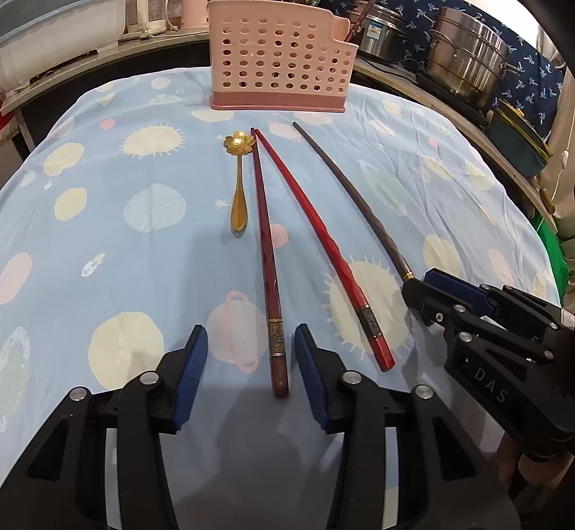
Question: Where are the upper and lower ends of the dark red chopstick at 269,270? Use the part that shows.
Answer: 254,143 and 280,397

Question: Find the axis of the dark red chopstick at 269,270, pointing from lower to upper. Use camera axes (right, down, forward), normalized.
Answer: [-0.13, -0.84, 0.52]

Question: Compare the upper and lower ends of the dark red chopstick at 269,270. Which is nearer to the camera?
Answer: the lower end

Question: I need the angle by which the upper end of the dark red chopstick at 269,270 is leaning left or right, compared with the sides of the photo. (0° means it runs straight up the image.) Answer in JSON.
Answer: {"direction": "left", "degrees": 6}

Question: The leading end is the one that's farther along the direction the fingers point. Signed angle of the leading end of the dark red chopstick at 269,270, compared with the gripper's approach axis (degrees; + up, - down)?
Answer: 42

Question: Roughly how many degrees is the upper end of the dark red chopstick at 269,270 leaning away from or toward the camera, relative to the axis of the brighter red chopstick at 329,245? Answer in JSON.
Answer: {"direction": "away", "degrees": 5}

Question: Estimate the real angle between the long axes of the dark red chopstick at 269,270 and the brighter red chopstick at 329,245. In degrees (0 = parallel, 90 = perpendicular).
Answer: 14 degrees

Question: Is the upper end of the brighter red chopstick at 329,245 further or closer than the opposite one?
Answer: further

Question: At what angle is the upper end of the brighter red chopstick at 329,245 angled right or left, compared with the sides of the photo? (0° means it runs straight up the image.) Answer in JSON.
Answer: {"direction": "left", "degrees": 29}

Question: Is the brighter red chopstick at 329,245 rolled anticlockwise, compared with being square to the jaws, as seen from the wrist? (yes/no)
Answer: yes

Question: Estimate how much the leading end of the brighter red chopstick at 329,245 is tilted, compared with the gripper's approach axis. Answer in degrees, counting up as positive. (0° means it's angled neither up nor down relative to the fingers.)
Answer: 44

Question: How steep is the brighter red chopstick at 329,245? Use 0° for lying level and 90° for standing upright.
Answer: 1 degree

